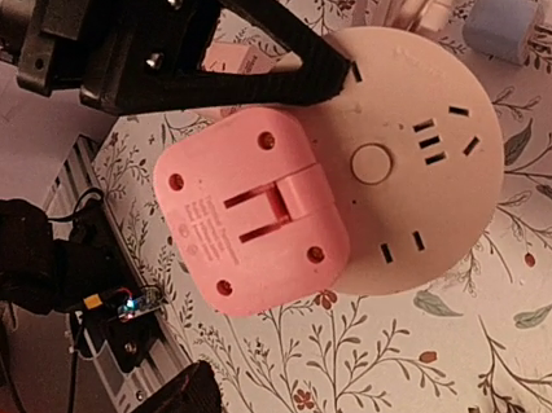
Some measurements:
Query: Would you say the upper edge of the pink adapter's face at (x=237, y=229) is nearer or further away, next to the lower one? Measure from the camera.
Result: Nearer
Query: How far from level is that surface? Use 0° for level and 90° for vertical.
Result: 33°
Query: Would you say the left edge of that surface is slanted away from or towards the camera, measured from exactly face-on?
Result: Away
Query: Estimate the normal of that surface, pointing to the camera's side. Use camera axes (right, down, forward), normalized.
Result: (-0.24, 0.19, -0.95)
